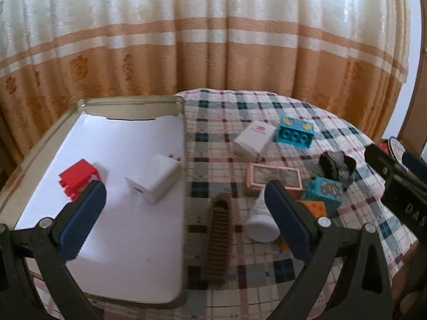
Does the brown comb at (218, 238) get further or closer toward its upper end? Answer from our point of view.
Further.

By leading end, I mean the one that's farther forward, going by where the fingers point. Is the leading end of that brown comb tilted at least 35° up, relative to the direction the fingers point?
No.

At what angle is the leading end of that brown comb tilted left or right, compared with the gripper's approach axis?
12° right.

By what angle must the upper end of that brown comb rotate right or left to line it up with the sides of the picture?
Turn it 7° left.

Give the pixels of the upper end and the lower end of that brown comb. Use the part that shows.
(223, 192) and (212, 283)

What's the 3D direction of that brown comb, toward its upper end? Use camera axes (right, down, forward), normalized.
[0.08, -0.66, 0.75]

